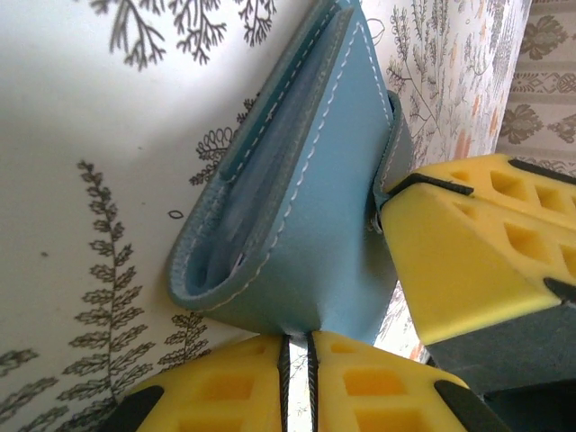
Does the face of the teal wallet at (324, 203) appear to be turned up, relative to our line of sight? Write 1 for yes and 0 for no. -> 0
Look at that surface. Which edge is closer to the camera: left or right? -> the left edge
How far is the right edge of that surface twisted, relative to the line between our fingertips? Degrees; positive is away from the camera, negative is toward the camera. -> 56
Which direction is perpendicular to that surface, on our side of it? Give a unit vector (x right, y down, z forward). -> x=0.82, y=0.18, z=-0.54
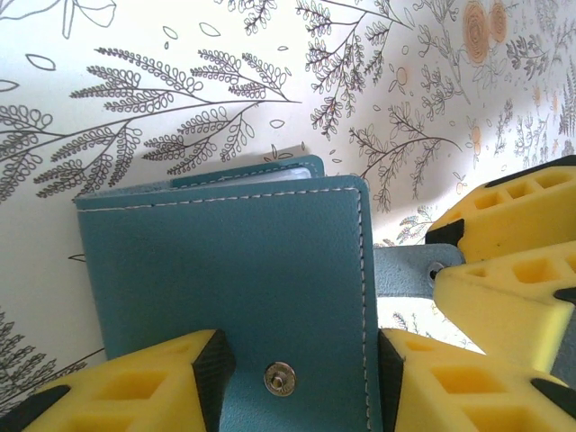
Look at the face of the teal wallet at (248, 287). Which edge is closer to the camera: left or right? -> the right edge
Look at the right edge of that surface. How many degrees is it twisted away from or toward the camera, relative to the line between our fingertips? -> 6 degrees toward the camera
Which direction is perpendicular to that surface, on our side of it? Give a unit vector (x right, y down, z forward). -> x=-0.12, y=0.17, z=-0.98
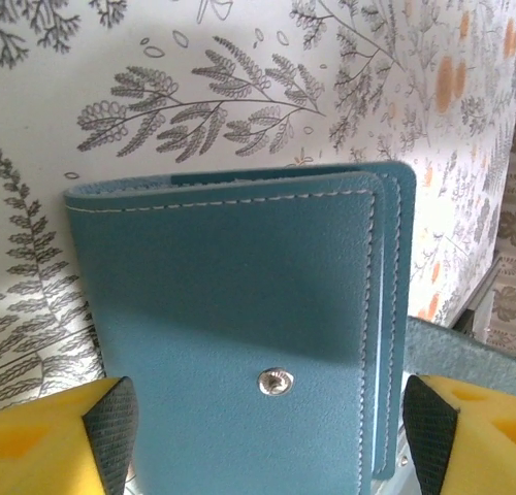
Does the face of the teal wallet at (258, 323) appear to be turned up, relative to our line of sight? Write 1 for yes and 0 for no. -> 0
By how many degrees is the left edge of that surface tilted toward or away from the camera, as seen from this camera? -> 0 degrees
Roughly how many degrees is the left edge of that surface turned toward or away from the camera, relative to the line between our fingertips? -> 0 degrees
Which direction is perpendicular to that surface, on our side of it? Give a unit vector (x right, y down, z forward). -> x=-0.01, y=0.39, z=-0.92
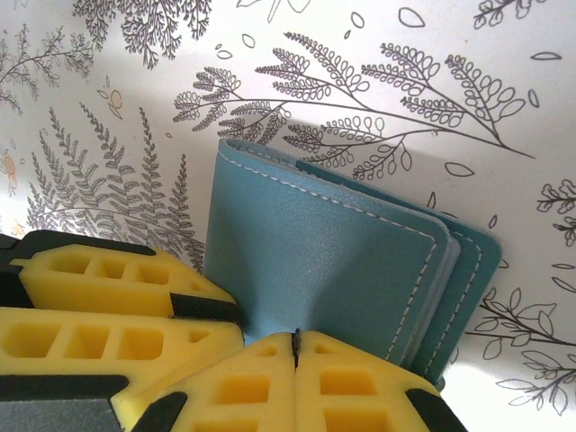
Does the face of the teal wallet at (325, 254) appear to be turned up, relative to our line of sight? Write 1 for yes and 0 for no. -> 0
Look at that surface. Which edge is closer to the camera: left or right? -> the right edge
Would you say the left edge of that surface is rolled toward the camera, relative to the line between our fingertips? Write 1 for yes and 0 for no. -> 0
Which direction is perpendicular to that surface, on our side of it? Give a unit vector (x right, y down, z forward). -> x=-0.54, y=0.22, z=-0.81
